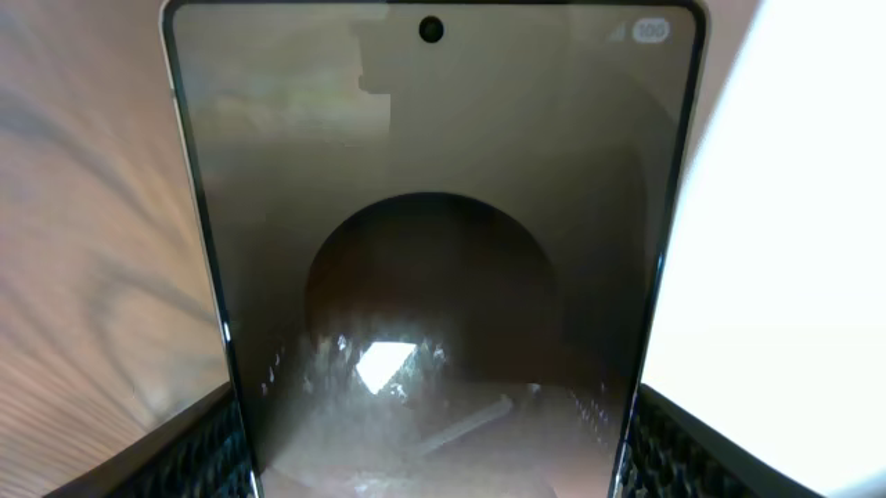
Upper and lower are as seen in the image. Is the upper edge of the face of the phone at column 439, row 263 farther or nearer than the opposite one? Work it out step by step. Normal (right, down, forward): (-0.01, 0.32, -0.95)
Result: Nearer
